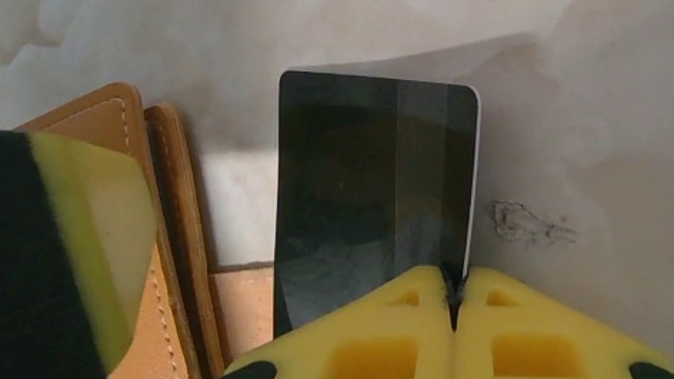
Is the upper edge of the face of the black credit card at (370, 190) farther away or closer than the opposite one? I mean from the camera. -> closer
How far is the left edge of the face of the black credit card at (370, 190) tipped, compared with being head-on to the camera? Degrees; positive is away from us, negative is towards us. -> 36
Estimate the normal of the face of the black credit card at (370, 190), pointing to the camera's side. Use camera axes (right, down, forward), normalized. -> x=-0.63, y=0.17, z=-0.76
